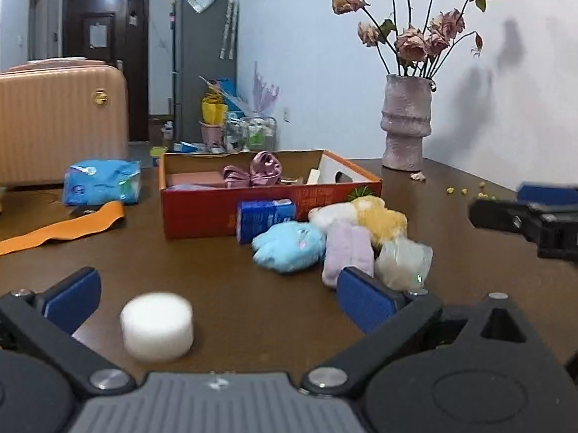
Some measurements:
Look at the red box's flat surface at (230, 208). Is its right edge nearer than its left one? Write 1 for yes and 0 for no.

0

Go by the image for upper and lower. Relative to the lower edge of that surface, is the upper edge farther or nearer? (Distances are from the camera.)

nearer

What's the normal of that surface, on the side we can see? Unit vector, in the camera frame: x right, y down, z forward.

(0.32, 0.42, -0.85)

